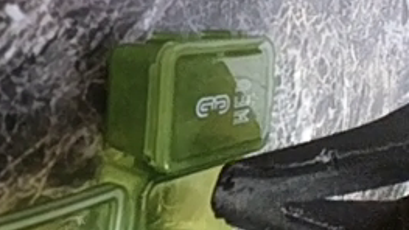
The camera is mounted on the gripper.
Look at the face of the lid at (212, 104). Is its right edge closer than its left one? No
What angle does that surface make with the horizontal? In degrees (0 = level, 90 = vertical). 6 deg
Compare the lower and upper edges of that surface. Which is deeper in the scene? Lower
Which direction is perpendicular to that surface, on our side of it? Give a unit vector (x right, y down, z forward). [0.73, 0.16, -0.67]
